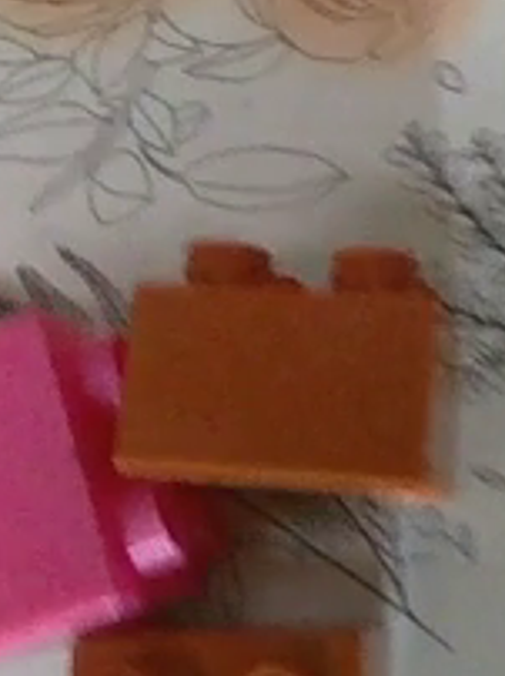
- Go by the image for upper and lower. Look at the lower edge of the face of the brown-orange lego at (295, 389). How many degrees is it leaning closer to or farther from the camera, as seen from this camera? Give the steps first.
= Normal (right, down, forward): [-0.22, -0.17, -0.96]
Result: 8° closer to the camera.
